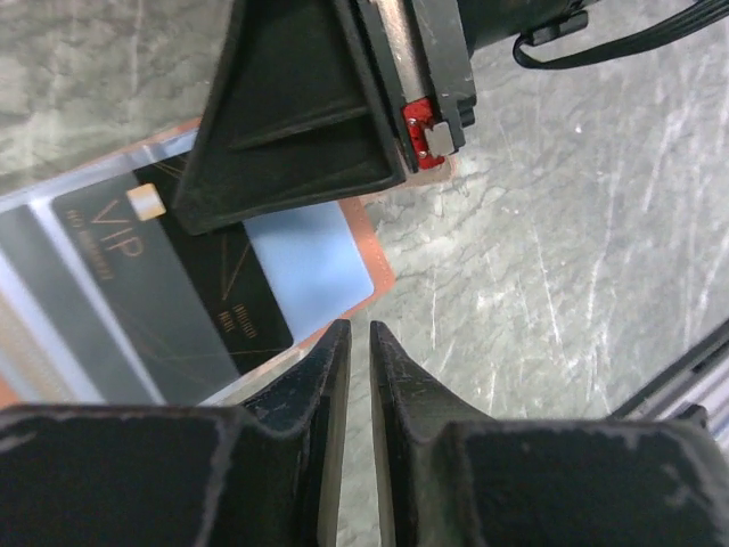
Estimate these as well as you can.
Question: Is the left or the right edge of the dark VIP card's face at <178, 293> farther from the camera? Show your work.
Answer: Normal (right, down, forward): [0.52, 0.06, -0.85]
Result: The right edge

